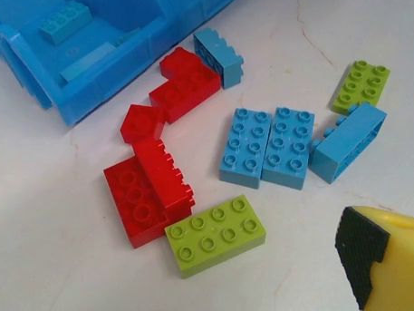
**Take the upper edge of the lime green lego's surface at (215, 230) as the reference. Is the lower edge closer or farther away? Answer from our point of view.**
closer

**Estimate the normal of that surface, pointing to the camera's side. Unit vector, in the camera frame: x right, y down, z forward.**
(-0.04, -0.54, -0.84)

